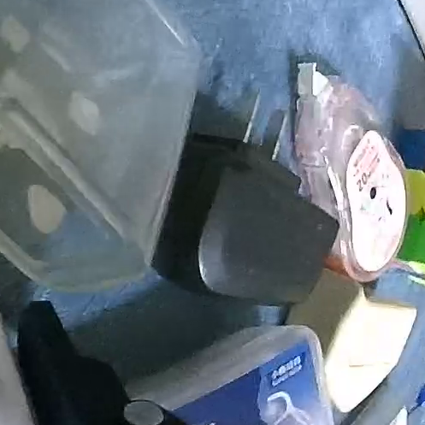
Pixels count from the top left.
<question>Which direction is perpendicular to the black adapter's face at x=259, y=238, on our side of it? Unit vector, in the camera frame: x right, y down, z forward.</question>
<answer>(0.62, 0.20, -0.76)</answer>
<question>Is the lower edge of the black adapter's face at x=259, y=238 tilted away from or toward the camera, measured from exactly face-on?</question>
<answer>away</answer>
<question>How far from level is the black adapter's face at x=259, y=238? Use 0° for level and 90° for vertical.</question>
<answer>1°</answer>
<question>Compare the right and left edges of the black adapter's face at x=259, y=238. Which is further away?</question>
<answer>the right edge</answer>
